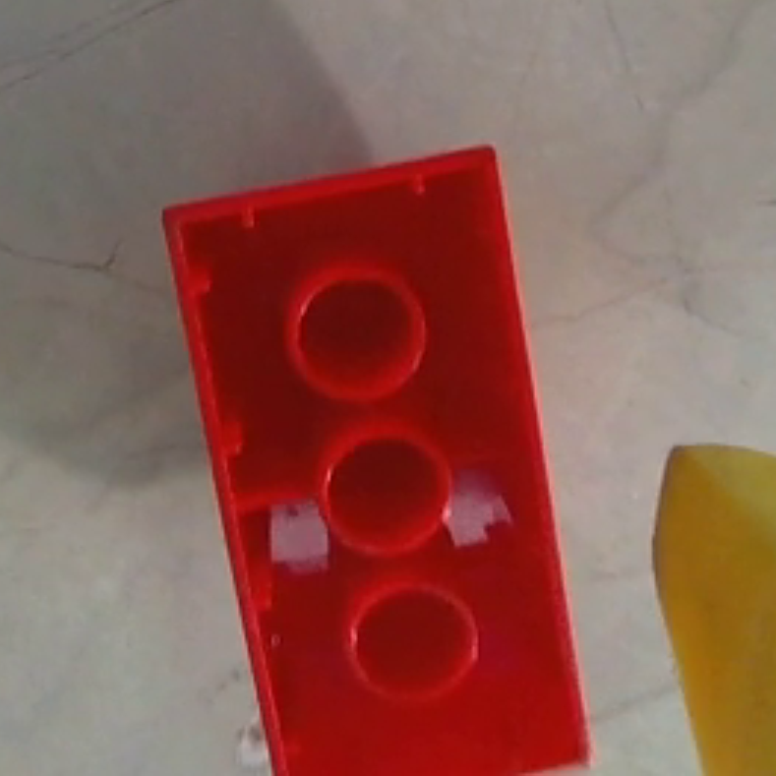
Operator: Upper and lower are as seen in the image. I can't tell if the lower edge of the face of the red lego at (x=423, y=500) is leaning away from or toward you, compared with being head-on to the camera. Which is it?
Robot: Away from me
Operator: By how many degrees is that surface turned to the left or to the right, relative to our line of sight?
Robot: 5° to the right
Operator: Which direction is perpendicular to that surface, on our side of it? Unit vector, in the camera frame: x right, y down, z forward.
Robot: [0.06, 0.37, -0.93]
